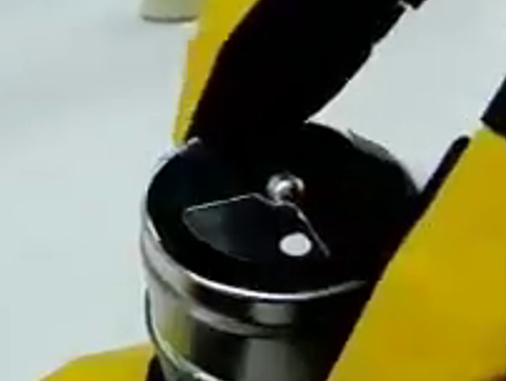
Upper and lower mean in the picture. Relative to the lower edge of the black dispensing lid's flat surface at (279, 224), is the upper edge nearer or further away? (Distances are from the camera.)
Further away
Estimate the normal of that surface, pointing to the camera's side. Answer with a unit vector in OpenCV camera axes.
[-0.01, -0.76, -0.65]
